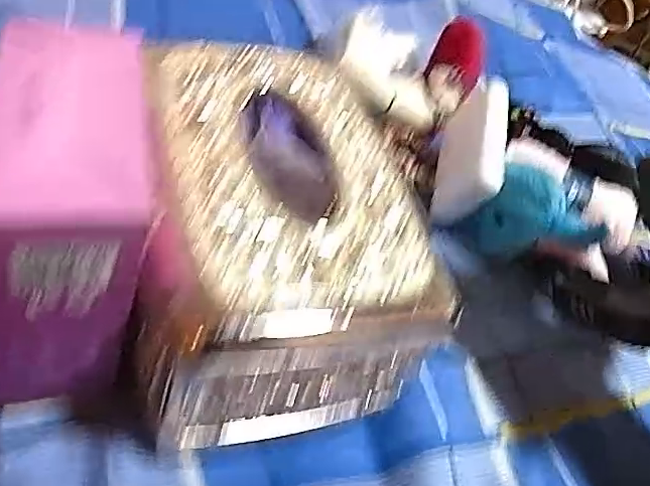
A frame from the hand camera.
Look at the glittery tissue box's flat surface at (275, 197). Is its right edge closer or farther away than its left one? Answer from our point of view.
farther away
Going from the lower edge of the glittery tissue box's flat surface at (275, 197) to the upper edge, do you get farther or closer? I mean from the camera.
farther
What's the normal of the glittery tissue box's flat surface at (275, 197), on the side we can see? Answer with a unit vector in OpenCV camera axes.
(0.37, -0.62, -0.69)
